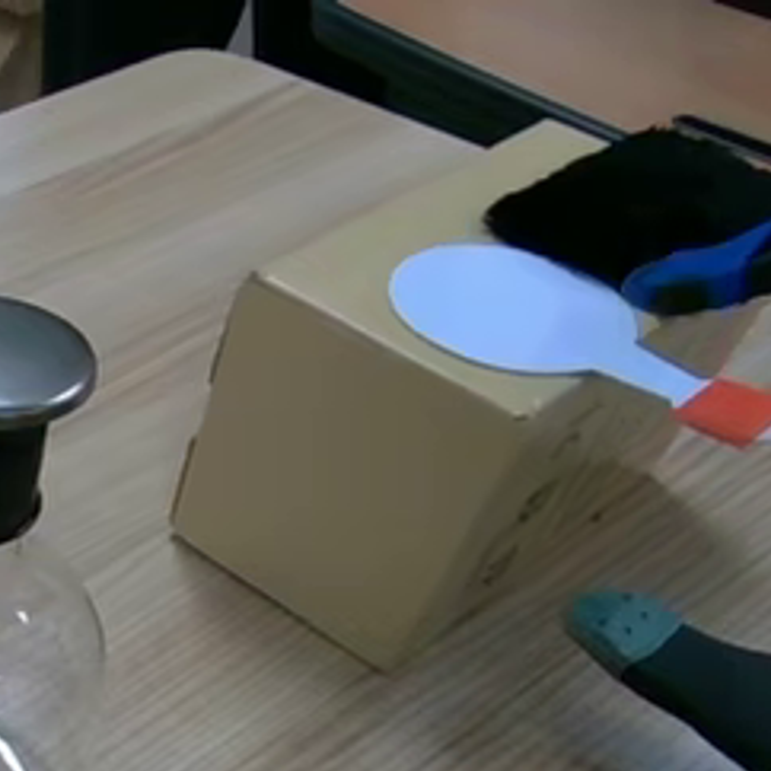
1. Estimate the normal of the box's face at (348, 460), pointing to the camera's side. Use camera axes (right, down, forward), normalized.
x=-0.49, y=0.31, z=-0.81
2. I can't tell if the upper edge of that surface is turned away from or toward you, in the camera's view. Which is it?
toward
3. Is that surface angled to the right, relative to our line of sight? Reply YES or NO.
NO
